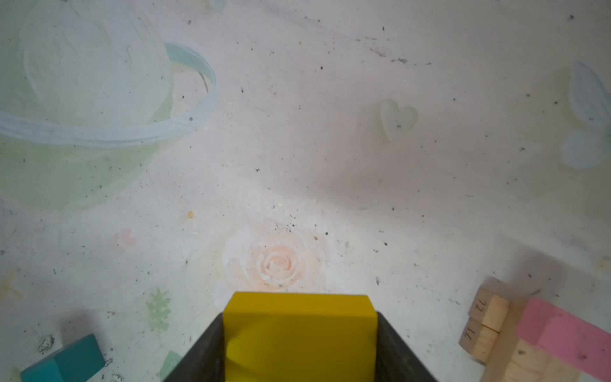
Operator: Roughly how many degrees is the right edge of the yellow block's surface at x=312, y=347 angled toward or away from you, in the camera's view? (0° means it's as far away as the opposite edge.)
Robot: 5° away.
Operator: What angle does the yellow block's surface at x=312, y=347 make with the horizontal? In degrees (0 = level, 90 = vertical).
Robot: 3°.
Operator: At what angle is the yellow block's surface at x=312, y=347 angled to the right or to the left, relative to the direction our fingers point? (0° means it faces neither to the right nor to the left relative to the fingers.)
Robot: 0°.
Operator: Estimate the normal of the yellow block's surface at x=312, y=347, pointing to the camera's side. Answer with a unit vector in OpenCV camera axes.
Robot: (0.04, -0.09, -0.99)
